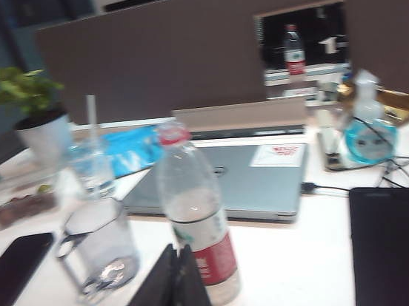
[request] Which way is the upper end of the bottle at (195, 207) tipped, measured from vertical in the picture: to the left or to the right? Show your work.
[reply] Ends: upper (165, 123); lower (229, 301)
Result: To the left.
